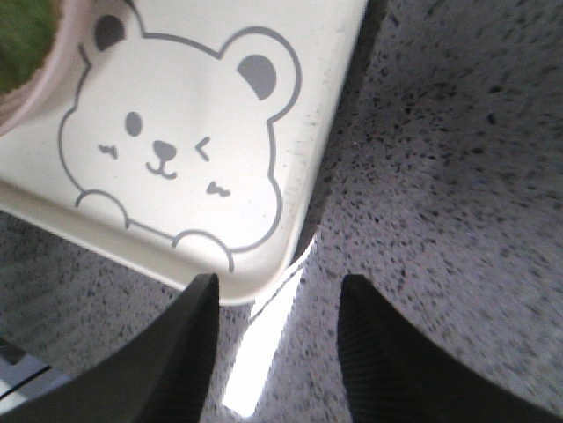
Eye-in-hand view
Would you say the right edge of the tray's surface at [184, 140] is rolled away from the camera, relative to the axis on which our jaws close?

no

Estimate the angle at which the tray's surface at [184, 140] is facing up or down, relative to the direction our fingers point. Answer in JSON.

{"direction": "up", "degrees": 8}

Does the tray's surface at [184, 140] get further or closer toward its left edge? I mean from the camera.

further

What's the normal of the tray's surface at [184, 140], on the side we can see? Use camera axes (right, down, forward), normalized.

[-0.34, 0.23, -0.91]

